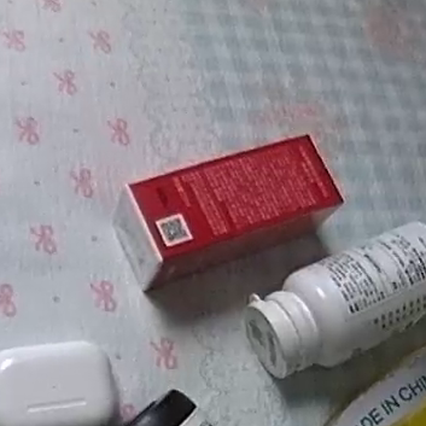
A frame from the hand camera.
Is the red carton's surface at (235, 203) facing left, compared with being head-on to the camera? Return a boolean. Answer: False
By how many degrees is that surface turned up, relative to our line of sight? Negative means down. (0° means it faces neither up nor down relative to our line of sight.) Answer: 26
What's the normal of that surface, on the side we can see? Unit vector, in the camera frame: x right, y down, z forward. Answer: [0.28, -0.41, -0.87]
